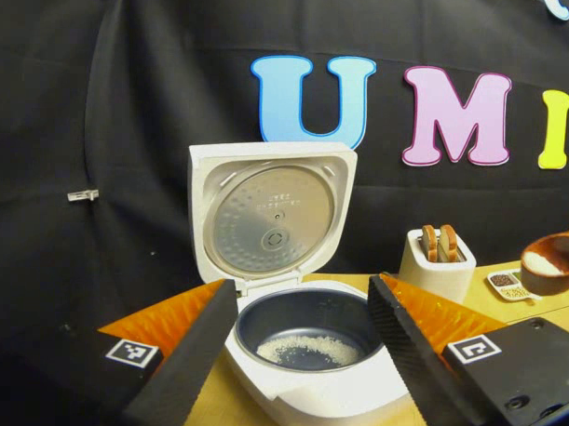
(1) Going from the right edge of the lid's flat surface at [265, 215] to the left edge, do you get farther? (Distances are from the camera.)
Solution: no
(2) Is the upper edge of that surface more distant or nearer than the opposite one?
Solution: nearer
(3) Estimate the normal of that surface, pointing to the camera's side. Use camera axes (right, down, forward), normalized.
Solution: [0.48, 0.48, -0.74]
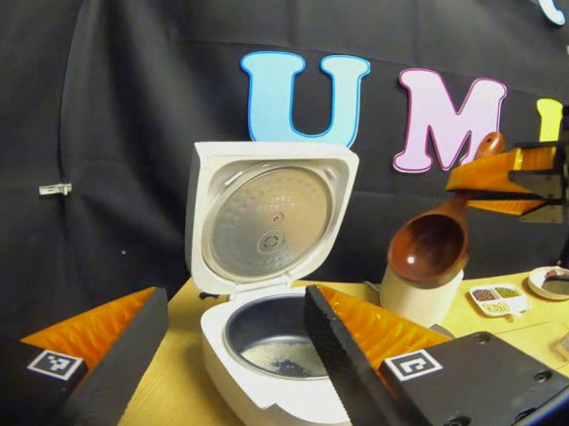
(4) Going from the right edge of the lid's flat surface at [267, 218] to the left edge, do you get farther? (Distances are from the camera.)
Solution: no
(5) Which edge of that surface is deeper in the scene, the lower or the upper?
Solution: the lower edge
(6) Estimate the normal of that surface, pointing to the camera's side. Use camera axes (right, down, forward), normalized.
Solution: [0.52, 0.49, -0.70]
